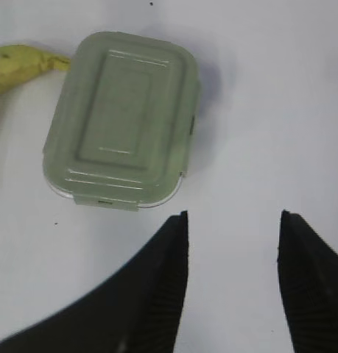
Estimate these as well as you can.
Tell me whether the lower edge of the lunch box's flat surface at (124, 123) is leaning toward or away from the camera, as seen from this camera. toward
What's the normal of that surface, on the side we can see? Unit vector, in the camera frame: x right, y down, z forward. x=0.00, y=-0.25, z=-0.97
